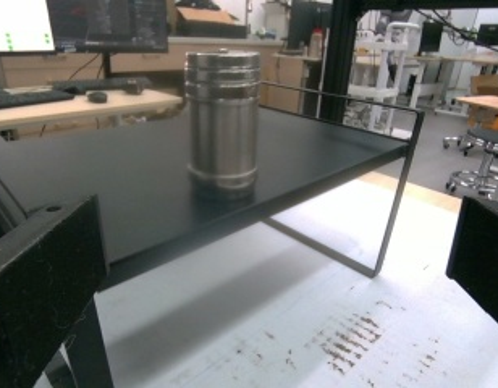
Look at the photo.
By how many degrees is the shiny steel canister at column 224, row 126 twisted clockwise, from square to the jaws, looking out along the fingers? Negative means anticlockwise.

2

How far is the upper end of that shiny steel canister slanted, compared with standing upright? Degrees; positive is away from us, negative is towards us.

-1

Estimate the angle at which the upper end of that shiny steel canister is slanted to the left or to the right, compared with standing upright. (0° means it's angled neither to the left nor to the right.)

0°

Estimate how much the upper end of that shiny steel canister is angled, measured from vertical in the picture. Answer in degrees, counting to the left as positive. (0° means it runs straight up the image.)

-1

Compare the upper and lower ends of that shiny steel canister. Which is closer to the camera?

upper

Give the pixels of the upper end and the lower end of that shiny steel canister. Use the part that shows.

column 225, row 49 and column 223, row 198

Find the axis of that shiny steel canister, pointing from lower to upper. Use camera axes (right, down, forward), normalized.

x=0.04, y=-0.91, z=-0.42

